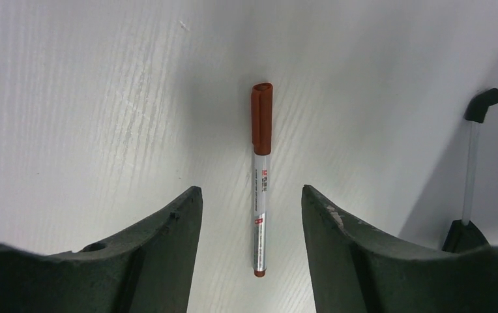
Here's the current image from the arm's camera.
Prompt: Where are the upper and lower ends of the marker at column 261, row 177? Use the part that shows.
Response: column 262, row 83 and column 259, row 276

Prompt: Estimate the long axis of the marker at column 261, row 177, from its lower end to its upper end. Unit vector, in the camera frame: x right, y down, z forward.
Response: (0.00, -0.90, -0.43)

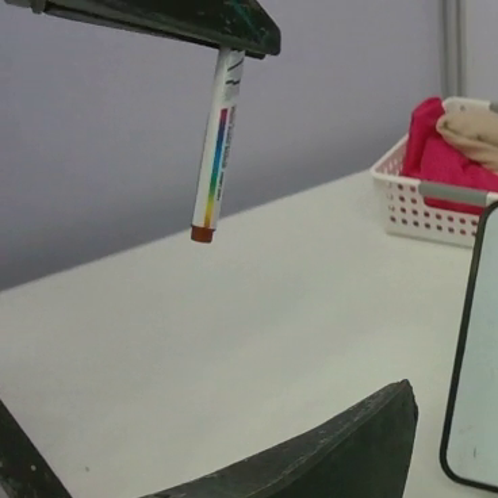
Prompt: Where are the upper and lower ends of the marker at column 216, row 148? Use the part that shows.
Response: column 232, row 49 and column 201, row 242

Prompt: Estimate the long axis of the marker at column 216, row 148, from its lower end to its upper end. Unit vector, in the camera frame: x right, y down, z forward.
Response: (0.17, -0.98, -0.09)

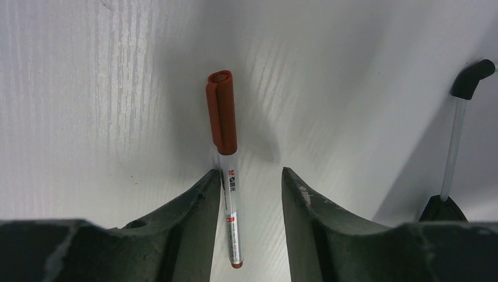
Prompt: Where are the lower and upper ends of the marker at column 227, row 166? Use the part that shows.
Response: column 238, row 268 and column 218, row 71

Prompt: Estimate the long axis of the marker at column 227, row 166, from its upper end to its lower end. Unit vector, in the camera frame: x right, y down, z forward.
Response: (0.03, 0.84, 0.55)

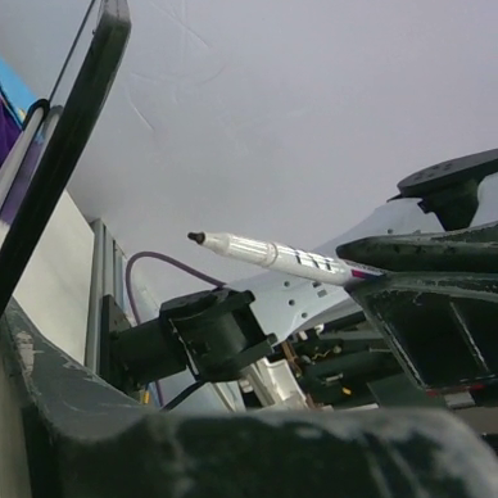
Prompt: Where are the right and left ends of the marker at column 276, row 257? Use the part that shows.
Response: column 378, row 284 and column 188, row 235

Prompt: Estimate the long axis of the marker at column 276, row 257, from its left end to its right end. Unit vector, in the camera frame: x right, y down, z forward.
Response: (0.69, 0.19, 0.69)

